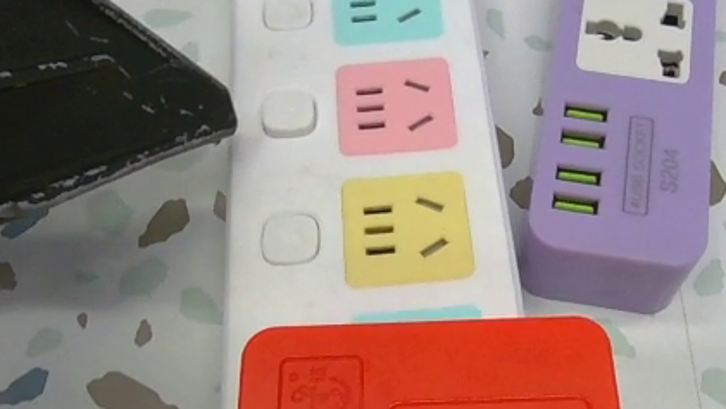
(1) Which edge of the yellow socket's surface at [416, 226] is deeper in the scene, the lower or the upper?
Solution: upper
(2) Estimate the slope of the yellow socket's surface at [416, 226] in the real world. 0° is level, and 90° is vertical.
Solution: 3 degrees
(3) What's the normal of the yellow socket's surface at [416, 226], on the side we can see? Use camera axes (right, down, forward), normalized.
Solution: (-0.11, -0.51, -0.85)
